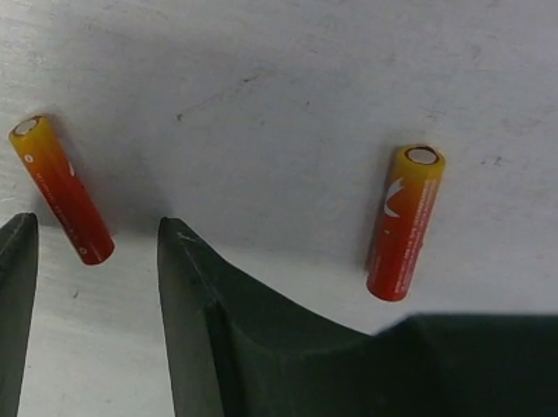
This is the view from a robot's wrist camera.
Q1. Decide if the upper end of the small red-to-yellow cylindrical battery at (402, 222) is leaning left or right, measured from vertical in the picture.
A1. right

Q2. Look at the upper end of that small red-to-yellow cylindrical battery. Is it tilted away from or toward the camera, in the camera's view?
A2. toward the camera

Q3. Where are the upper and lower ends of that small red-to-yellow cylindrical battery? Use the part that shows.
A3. (423, 145) and (381, 299)

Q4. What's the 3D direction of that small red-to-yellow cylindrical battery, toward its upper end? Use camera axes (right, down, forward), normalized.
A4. (0.10, -0.80, -0.59)

